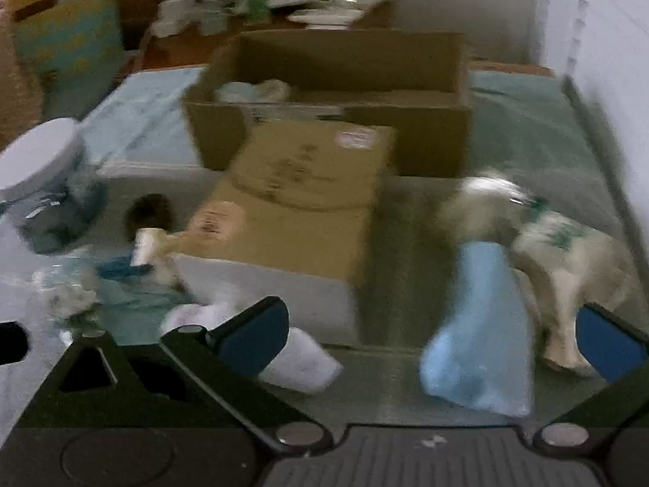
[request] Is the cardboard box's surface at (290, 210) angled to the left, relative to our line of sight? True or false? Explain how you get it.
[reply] Normal (right, down, forward): [-0.12, -0.68, -0.72]
Result: True
